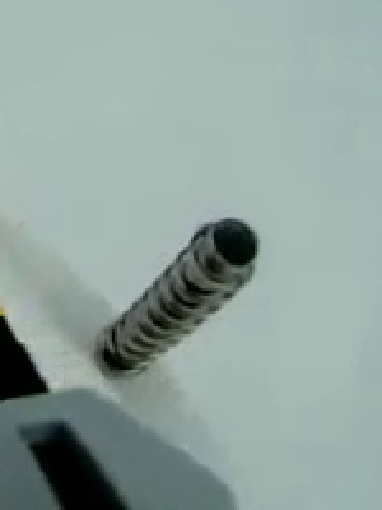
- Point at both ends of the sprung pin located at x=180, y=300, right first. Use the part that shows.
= x=251, y=228 and x=102, y=365
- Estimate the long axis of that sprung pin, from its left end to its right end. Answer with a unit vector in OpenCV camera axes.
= x=0.46, y=-0.49, z=-0.74
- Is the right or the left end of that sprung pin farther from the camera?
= the left end
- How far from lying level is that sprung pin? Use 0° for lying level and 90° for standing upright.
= 88°
